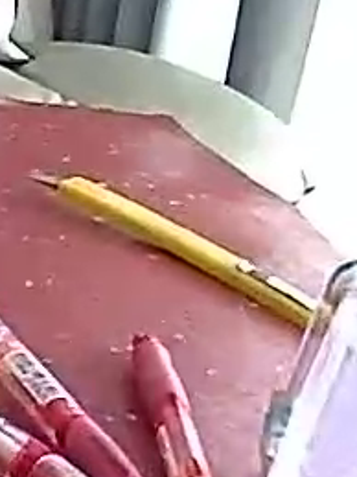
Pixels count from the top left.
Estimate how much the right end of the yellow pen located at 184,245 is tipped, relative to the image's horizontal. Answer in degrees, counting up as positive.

-28

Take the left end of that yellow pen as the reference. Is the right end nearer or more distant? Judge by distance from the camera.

nearer

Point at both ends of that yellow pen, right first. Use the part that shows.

320,325 and 42,175

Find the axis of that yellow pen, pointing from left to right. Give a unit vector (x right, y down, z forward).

[0.87, 0.42, -0.26]

